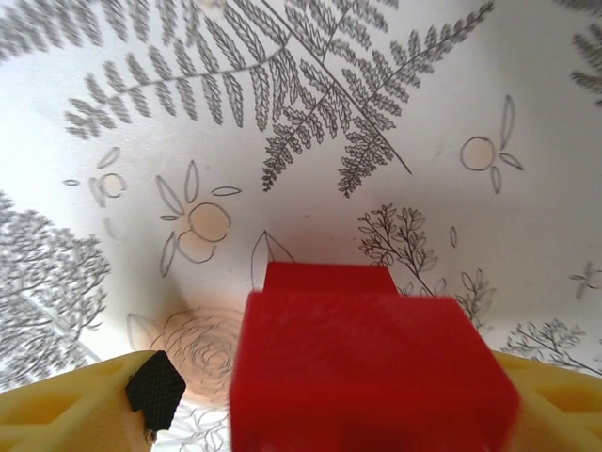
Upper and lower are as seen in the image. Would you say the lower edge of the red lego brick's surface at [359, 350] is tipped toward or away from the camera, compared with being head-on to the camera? toward
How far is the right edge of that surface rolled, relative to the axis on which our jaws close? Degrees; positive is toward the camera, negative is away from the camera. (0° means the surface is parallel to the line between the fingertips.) -2
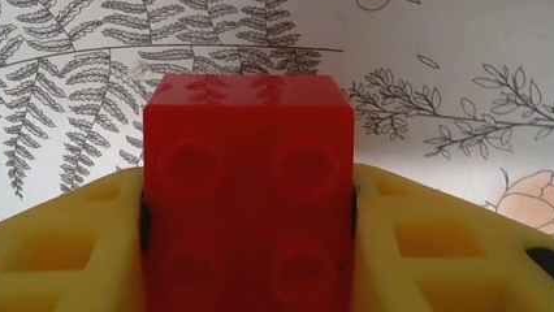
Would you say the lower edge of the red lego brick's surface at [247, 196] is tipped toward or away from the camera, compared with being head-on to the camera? away
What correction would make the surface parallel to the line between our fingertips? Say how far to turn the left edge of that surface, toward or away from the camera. turn it toward the camera by 1 degree
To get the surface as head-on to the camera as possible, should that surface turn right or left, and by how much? 0 degrees
